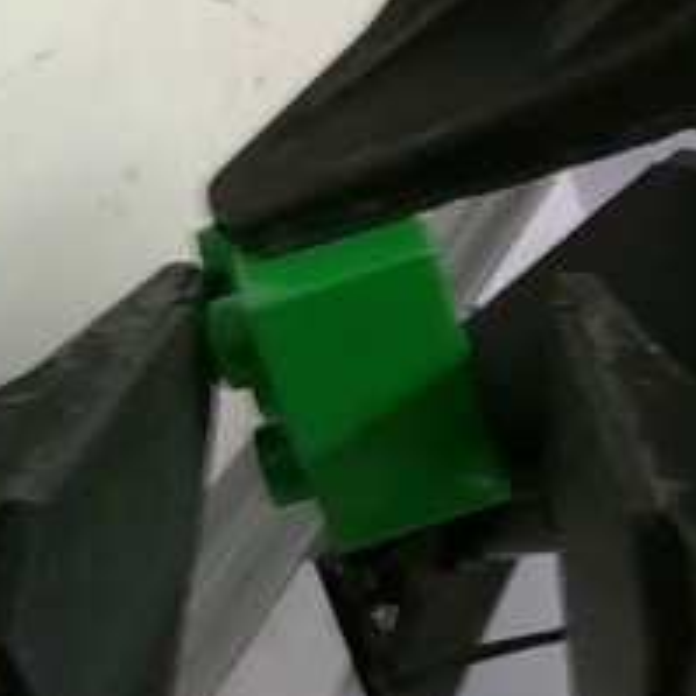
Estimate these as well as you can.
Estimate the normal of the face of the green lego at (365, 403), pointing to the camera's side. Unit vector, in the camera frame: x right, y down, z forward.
x=0.12, y=0.53, z=-0.84
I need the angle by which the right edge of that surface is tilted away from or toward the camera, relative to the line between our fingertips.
away from the camera by 11 deg
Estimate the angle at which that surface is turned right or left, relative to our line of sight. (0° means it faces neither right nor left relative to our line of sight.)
right by 9 deg
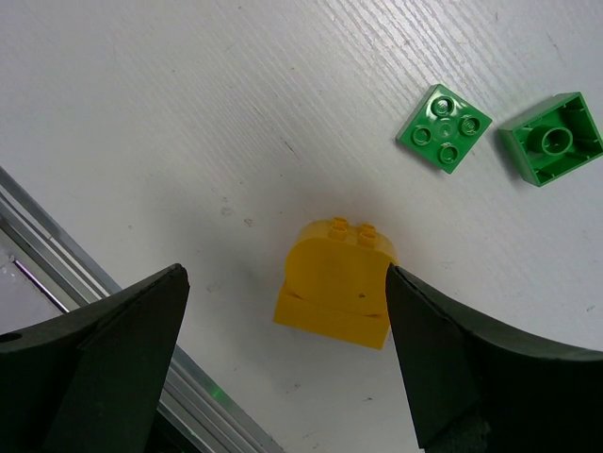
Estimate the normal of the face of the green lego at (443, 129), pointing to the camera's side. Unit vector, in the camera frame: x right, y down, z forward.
x=-0.17, y=0.29, z=-0.94
